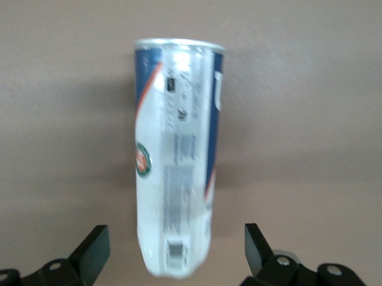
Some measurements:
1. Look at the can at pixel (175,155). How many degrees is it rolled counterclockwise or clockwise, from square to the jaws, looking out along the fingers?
3 degrees clockwise
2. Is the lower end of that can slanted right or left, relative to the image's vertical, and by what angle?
1 degree left
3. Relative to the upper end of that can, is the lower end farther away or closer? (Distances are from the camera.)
farther away
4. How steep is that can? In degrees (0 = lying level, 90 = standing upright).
1 degree
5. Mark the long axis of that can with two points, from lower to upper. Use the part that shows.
(173,278) and (177,38)
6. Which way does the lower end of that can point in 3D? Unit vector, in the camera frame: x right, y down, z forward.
(-0.03, 0.97, 0.25)
